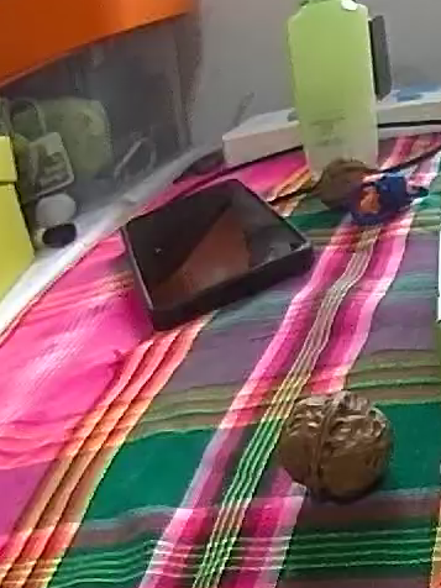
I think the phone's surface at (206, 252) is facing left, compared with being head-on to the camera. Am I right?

Yes

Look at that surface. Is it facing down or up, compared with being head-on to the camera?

Up

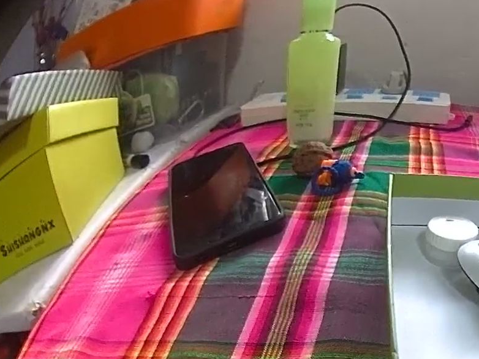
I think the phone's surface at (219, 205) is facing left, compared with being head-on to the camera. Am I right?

Yes

